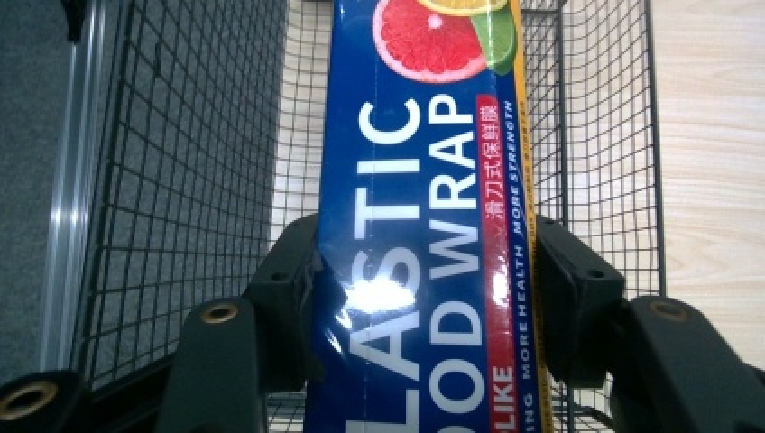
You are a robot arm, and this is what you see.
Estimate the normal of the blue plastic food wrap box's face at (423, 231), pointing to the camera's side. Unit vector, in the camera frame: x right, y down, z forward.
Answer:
(-0.09, -0.26, -0.96)
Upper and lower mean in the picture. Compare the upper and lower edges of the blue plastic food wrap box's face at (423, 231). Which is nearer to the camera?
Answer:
lower
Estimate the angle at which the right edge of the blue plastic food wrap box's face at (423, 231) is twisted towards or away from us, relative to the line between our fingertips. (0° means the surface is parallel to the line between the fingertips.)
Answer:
towards by 5 degrees
